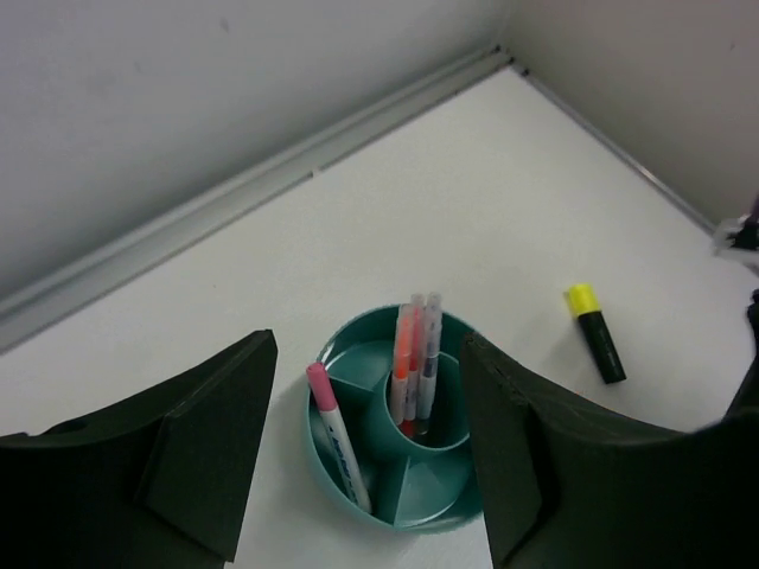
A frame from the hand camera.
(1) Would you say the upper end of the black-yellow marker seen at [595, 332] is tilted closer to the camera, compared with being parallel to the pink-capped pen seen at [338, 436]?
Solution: No.
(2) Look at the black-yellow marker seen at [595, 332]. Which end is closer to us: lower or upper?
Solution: The lower end.
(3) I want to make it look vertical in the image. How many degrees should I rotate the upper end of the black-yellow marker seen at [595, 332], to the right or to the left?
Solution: Turn it to the right by 22°.
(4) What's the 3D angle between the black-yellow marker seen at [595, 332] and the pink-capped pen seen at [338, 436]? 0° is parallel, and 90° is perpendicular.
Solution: 36°.
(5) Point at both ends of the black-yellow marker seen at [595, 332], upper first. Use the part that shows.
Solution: [576, 284] and [616, 383]
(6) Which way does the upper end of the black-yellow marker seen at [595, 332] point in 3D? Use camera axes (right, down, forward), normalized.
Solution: x=-0.20, y=-0.90, z=0.40
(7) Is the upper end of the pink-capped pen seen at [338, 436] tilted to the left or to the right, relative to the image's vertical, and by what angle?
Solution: To the left by 19°.
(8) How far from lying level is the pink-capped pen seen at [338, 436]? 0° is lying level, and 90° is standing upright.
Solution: 34°.
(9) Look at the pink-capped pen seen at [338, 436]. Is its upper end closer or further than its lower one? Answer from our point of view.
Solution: Closer.
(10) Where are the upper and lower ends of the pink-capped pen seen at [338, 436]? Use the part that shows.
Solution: [312, 363] and [366, 515]
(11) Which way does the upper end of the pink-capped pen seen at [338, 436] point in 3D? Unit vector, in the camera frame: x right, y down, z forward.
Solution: x=-0.28, y=-0.93, z=-0.22
